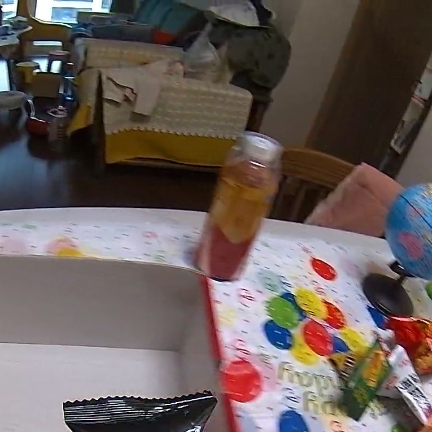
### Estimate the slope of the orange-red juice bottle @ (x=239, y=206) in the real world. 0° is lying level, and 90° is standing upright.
82 degrees

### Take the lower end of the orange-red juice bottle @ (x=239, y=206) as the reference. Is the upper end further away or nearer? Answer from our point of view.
nearer

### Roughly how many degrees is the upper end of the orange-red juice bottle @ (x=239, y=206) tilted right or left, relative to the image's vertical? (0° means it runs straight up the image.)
19 degrees right

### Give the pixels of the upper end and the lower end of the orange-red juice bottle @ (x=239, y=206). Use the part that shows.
(x=263, y=135) and (x=214, y=279)

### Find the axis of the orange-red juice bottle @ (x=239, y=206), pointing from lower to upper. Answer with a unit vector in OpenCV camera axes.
[0.28, -0.88, -0.37]

